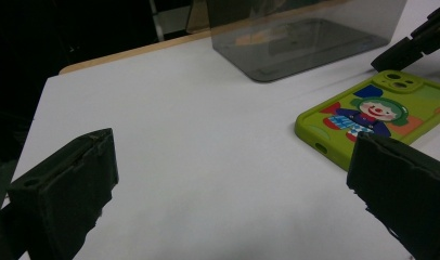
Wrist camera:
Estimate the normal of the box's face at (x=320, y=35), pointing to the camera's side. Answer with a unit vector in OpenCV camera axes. (0.39, 0.57, -0.72)
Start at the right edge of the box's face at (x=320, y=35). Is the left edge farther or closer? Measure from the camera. Closer.
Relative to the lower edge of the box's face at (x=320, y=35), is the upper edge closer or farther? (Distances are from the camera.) Closer.
